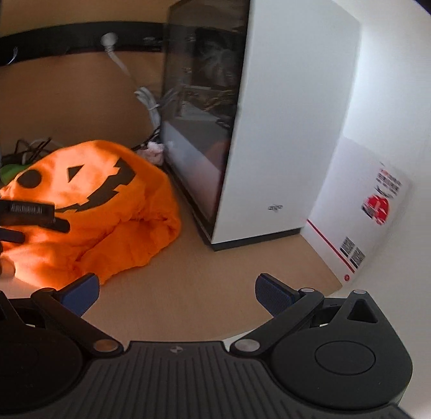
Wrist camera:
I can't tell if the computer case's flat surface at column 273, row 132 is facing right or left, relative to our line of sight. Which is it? Right
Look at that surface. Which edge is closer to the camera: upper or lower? Upper
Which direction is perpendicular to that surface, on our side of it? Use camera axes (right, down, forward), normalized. x=0.40, y=0.58, z=-0.71
